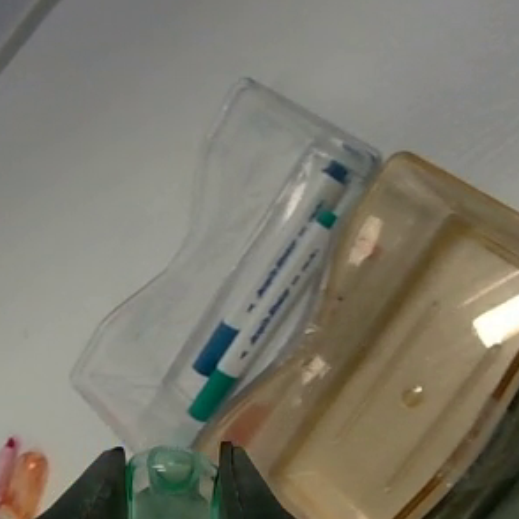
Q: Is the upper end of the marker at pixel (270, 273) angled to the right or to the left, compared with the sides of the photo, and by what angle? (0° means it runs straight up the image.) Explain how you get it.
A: Ends: upper (344, 166); lower (199, 374)
Result: right by 35 degrees
